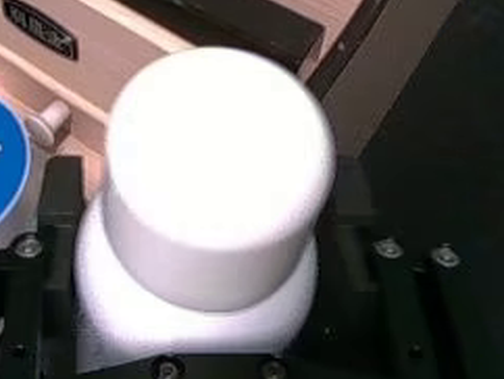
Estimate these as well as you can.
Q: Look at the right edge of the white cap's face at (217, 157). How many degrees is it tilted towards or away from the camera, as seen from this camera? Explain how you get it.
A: Normal (right, down, forward): [0.06, -0.49, -0.87]
Result: Away by 2 degrees
